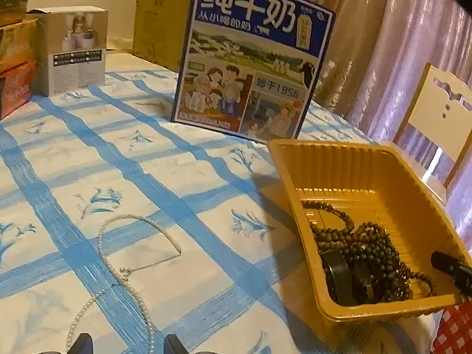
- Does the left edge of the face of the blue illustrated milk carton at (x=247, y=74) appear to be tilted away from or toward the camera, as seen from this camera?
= toward
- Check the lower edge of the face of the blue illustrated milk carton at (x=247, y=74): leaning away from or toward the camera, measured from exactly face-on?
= away
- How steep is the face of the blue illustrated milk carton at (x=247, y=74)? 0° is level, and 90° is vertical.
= 89 degrees
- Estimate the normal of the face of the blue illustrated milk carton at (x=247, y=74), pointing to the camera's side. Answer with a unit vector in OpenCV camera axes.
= [0.08, 0.50, -0.86]
